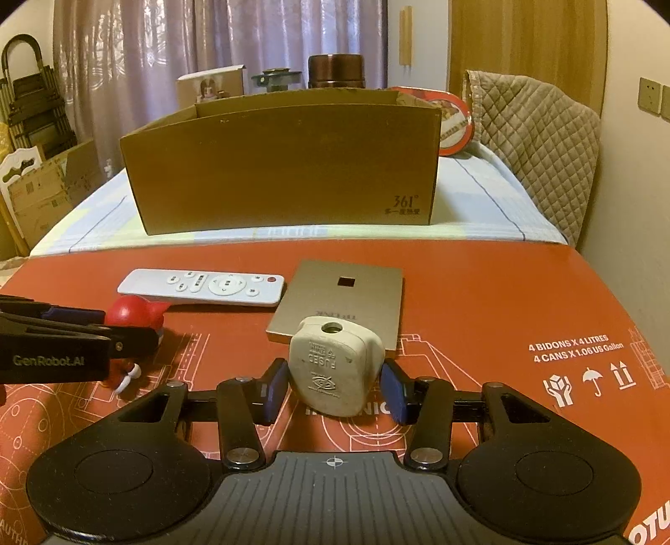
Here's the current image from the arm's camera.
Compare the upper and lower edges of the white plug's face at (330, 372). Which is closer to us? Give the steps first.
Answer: Normal (right, down, forward): [-0.37, 0.27, -0.89]
Result: Upper.
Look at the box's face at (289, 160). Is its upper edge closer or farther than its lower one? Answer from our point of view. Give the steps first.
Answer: Normal (right, down, forward): [-0.01, 0.63, -0.78]
Result: Closer.
